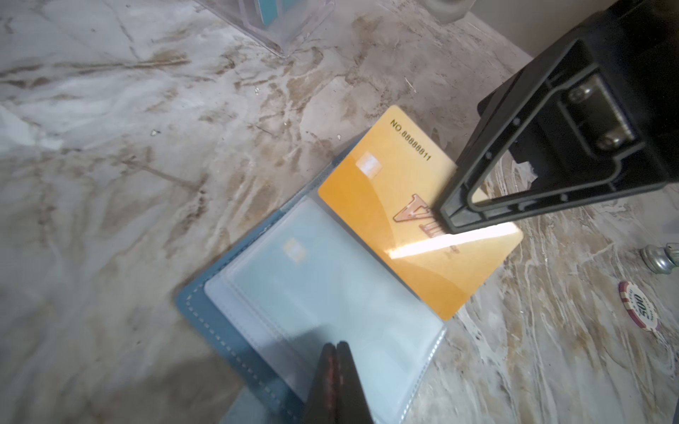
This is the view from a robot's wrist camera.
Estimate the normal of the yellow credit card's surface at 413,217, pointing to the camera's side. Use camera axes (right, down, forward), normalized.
[-0.01, -0.04, -1.00]
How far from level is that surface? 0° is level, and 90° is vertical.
33°
